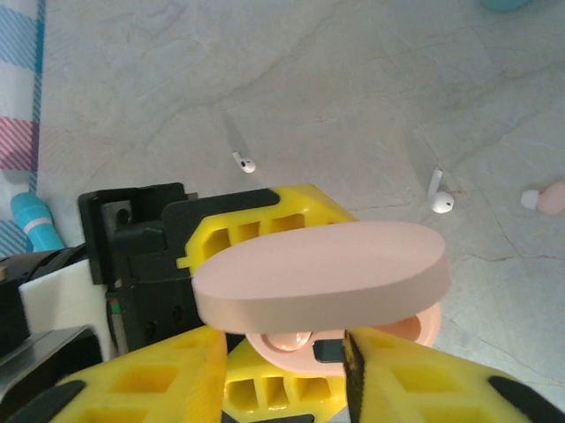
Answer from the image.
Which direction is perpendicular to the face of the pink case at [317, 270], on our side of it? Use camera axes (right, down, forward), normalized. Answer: [-0.21, -0.91, -0.34]
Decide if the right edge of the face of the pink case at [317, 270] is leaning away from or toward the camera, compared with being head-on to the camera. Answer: toward the camera
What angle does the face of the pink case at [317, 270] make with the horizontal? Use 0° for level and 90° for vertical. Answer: 66 degrees
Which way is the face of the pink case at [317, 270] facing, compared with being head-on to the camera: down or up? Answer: up
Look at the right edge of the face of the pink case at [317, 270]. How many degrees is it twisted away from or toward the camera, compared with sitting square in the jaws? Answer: toward the camera by 12 degrees
